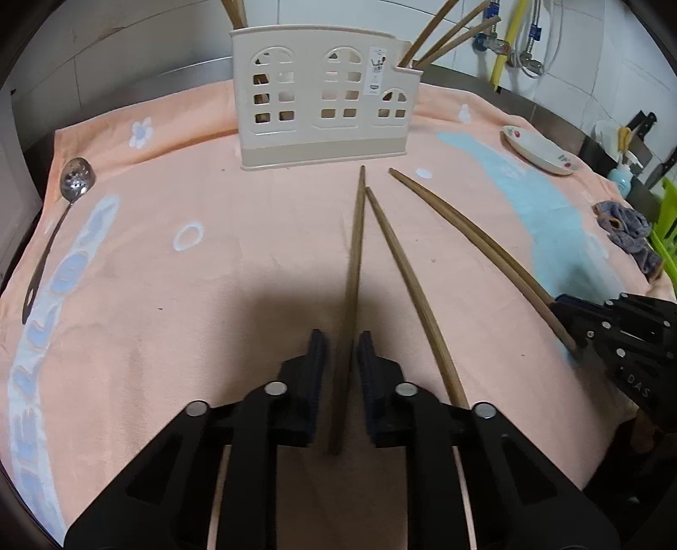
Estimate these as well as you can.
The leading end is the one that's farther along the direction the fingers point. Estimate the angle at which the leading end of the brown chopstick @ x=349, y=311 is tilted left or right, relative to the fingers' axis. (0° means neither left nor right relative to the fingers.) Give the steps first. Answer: Ends: upper x=363, y=165; lower x=333, y=455
Axis, lower to upper (right, down, forward): x=0.11, y=-0.77, z=0.63
Fingers: x=0.00, y=-0.27, z=0.96
Result: right by 8°
